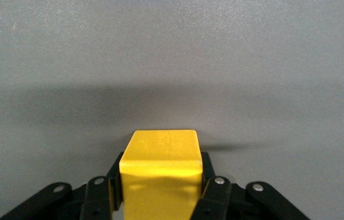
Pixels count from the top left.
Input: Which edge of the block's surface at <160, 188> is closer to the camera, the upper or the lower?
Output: upper
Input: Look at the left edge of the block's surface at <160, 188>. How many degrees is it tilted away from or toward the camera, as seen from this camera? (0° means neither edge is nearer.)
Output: 5 degrees away
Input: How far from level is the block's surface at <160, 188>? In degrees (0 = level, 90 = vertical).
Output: 3 degrees
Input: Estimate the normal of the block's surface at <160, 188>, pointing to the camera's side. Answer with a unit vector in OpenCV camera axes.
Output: x=-0.03, y=0.25, z=-0.97
